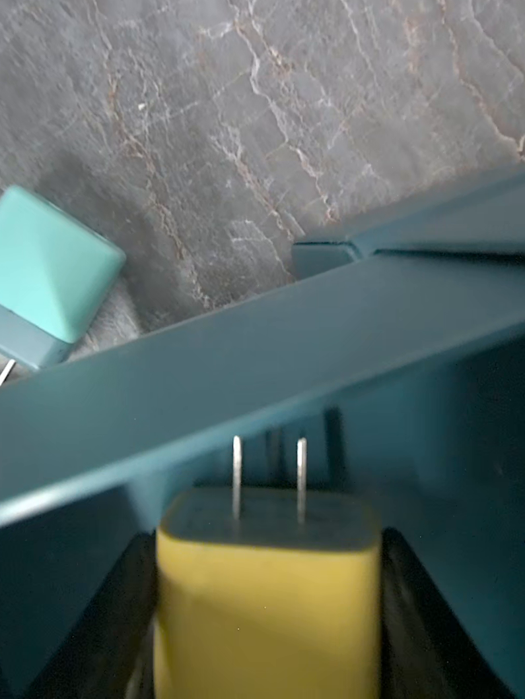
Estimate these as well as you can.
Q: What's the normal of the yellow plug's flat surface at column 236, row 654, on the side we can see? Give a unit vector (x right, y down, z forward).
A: x=-0.06, y=0.02, z=-1.00
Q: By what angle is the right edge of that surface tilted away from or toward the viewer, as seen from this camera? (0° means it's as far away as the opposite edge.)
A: 7 degrees toward
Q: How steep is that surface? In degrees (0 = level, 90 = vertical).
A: 18 degrees
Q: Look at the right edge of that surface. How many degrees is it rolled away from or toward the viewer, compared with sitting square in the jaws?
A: 3 degrees toward
